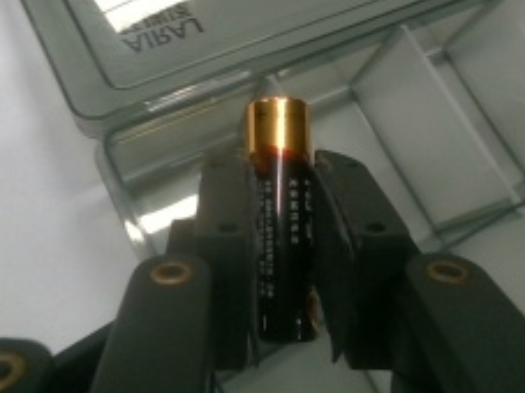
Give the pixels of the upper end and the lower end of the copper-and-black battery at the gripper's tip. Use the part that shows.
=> x=280, y=97 and x=287, y=341
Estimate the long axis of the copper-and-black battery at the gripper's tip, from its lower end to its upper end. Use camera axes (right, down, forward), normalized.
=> x=-0.02, y=-0.99, z=0.14
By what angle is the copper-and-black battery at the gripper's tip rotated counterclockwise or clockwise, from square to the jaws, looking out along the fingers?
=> 0°
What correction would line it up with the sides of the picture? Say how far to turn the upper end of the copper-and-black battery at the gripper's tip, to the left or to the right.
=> turn it 1° right
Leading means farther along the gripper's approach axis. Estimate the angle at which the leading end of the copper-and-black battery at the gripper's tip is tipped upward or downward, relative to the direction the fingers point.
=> 60° up
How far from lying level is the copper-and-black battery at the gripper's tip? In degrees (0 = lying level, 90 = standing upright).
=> 7°
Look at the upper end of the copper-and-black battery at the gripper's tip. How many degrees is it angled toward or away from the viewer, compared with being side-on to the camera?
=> 6° away
